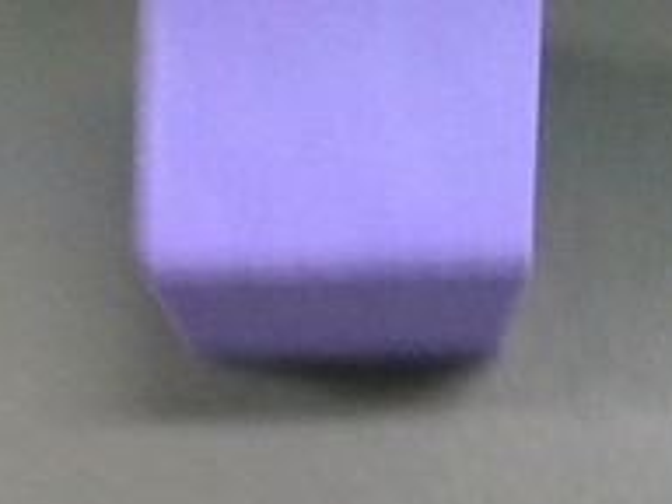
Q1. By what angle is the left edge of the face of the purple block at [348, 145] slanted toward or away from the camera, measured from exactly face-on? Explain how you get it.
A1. Normal (right, down, forward): [0.04, -0.29, -0.96]
Result: toward by 3°

